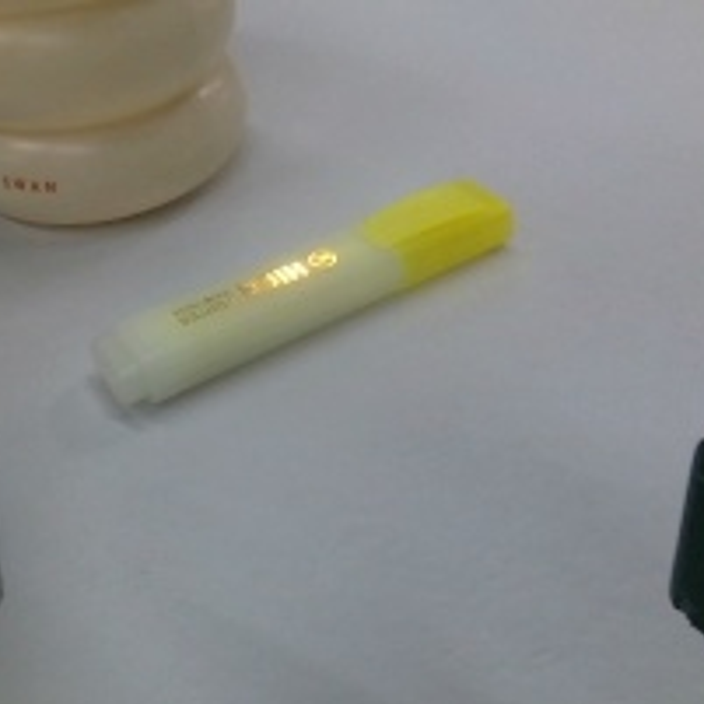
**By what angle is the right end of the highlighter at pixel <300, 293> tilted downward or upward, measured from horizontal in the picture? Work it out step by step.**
Ends: right <507, 196>; left <105, 384>
Result: Up by 25°.

